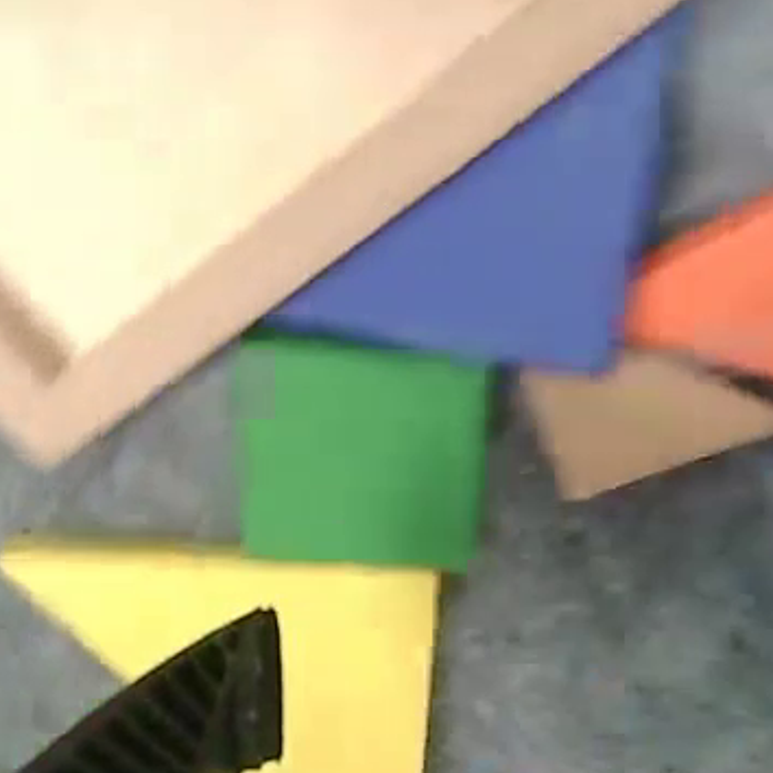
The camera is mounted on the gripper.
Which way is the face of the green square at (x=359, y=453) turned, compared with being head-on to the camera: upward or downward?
downward
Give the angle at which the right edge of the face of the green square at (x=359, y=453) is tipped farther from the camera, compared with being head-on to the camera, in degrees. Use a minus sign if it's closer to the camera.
2
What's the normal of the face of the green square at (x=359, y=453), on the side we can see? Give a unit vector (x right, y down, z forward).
[0.06, 0.30, -0.95]
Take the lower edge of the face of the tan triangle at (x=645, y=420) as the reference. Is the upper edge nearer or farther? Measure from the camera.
nearer
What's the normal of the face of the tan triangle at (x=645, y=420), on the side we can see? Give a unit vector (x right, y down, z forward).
[0.03, 0.30, -0.95]
